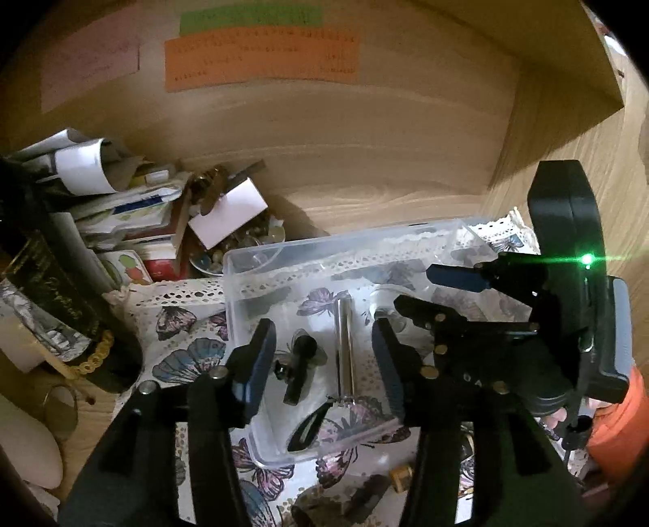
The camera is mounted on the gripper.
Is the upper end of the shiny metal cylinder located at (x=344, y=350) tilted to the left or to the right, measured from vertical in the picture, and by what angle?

To the left by 3 degrees

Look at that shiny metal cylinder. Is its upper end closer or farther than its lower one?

Farther

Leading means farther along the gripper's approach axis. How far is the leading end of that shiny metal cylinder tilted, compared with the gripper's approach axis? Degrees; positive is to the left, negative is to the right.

0

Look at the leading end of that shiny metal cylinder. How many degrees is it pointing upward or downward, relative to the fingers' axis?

Upward by 25 degrees

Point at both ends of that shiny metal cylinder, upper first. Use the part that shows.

(x=341, y=296) and (x=347, y=403)

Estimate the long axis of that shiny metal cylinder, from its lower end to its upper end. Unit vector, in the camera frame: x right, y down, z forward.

x=0.00, y=-0.66, z=0.75

